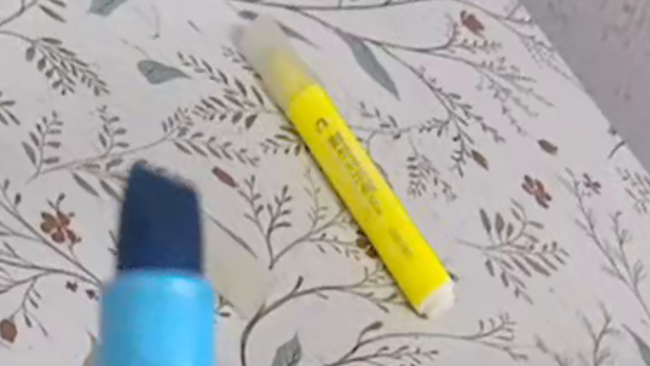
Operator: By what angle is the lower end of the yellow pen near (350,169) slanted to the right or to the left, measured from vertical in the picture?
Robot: Right by 34°.
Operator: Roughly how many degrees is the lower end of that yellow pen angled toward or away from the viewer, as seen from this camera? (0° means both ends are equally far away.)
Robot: Toward by 29°.
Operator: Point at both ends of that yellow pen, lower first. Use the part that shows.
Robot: (444,311) and (249,19)
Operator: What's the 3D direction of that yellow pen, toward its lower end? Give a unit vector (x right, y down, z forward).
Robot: (0.54, 0.69, -0.48)
